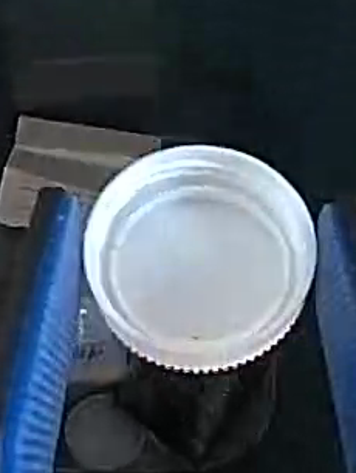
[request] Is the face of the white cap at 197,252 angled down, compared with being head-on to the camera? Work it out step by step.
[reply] Normal (right, down, forward): (-0.06, -0.16, -0.98)
Result: No
